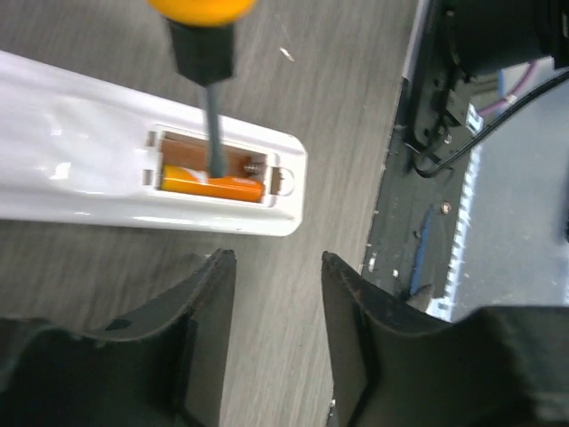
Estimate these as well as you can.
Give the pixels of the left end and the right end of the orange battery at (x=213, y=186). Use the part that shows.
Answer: (x=161, y=178) and (x=262, y=193)
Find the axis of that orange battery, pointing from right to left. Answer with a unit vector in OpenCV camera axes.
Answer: (-0.75, -0.08, -0.65)
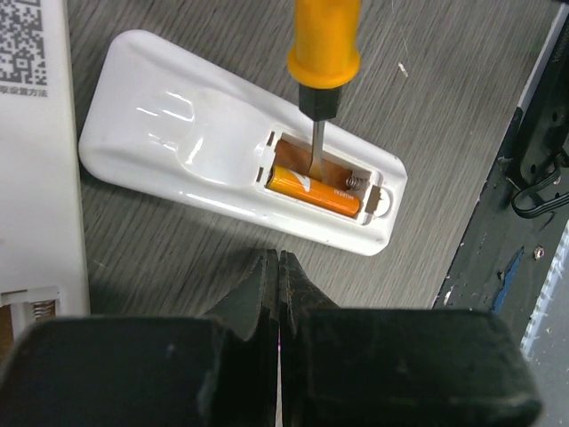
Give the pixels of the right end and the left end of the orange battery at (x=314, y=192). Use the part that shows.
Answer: (x=359, y=208) and (x=269, y=176)
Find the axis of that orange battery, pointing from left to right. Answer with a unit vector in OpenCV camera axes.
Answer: (0.83, 0.25, 0.49)
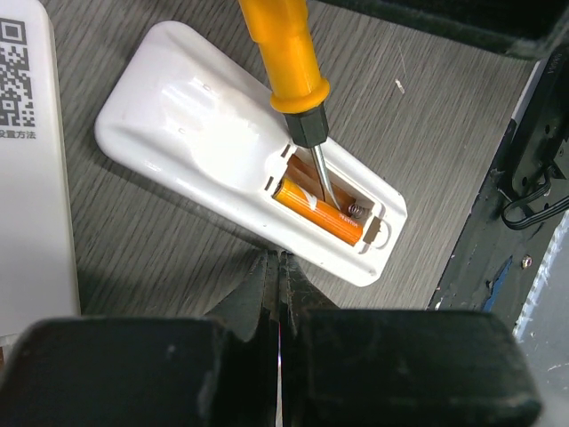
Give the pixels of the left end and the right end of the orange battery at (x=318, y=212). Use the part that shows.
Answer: (x=277, y=186) and (x=359, y=238)
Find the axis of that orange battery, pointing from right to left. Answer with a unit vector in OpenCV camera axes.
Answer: (-0.76, -0.45, -0.48)
